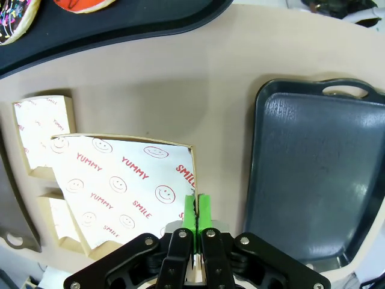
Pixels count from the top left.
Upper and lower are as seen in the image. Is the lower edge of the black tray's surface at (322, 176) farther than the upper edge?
yep
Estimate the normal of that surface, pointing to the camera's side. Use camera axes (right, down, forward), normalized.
[-0.07, 0.35, -0.94]
